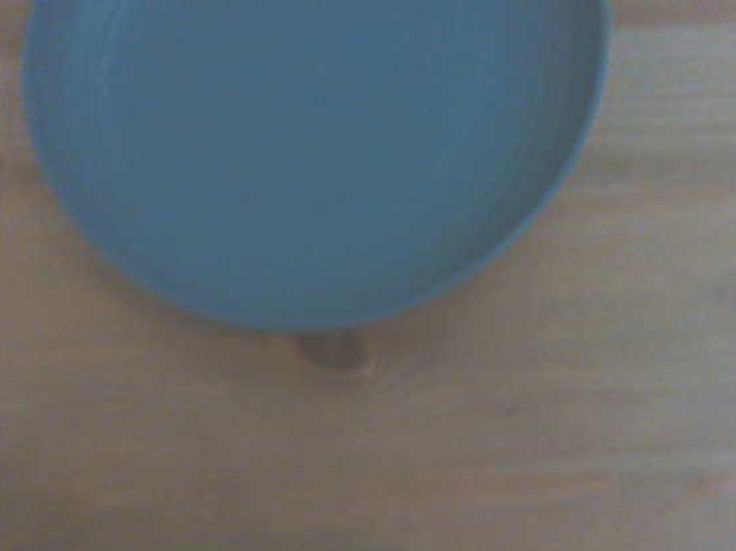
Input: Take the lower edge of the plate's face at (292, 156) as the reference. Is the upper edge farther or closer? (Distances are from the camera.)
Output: Farther
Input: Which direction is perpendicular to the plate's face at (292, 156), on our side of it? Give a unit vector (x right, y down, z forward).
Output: (-0.06, -0.34, -0.94)
